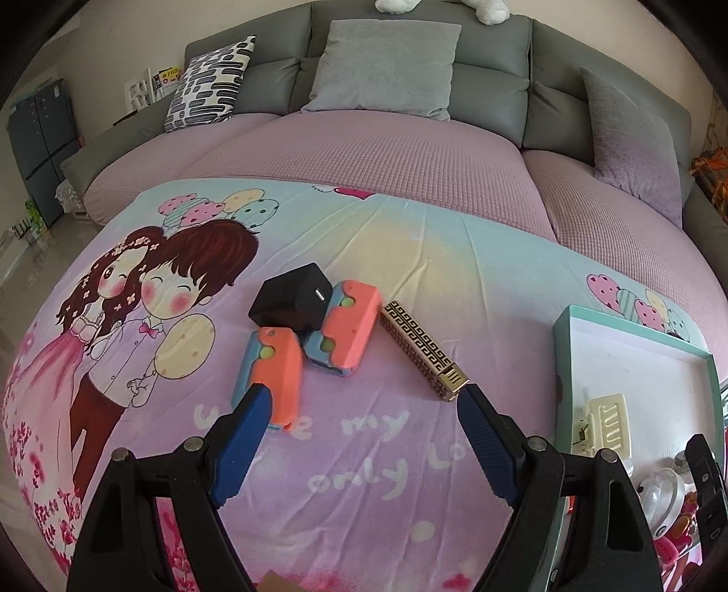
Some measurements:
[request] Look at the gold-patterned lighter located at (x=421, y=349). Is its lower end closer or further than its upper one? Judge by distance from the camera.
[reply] Closer
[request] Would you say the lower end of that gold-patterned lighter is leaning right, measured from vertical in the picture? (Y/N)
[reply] Y
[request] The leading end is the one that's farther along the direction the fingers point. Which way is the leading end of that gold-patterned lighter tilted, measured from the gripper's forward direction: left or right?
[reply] Left
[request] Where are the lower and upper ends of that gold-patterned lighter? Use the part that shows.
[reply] (x=458, y=395) and (x=384, y=304)
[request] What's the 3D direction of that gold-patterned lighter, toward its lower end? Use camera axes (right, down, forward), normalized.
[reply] (0.53, 0.66, -0.54)
